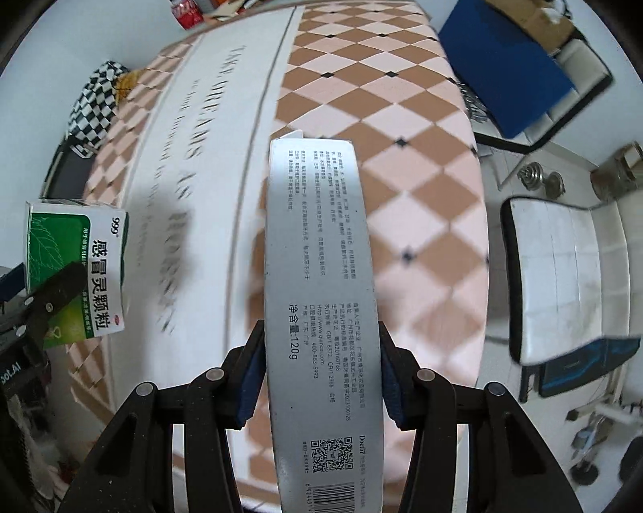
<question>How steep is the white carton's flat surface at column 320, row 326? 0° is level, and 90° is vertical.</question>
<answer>18 degrees</answer>
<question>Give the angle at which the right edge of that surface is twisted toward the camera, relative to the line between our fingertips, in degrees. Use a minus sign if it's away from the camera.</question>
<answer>-6</answer>
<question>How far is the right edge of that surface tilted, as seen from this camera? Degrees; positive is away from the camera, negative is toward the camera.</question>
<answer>7</answer>
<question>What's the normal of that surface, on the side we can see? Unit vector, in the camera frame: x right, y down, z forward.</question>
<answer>[0.12, -0.34, -0.93]</answer>
